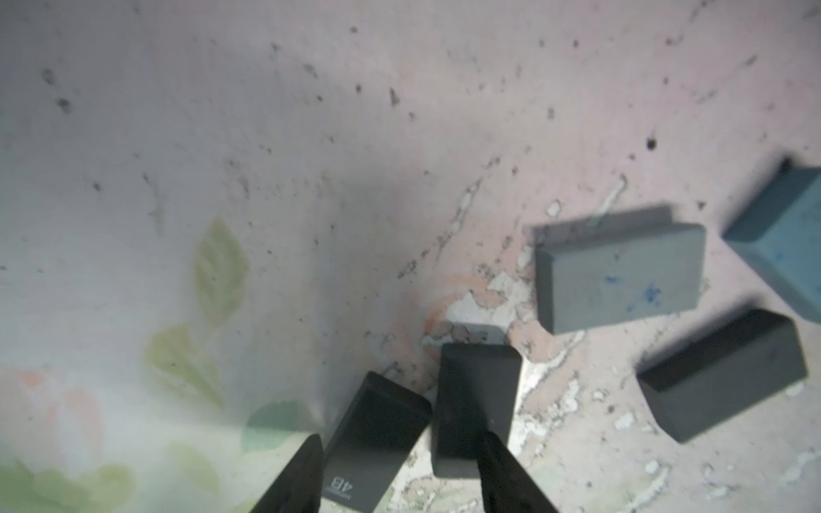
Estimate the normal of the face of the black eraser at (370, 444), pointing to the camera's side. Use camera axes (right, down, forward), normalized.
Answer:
x=0.06, y=0.21, z=-0.98
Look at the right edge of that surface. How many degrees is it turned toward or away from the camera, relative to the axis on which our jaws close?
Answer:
1° away from the camera
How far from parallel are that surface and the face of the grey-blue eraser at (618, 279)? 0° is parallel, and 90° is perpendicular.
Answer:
1°
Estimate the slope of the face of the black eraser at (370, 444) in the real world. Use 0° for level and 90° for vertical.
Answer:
1°
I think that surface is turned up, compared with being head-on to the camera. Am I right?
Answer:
No
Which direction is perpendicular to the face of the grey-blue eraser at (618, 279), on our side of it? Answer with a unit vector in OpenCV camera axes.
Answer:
x=0.06, y=0.20, z=-0.98
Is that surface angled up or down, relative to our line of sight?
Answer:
Down
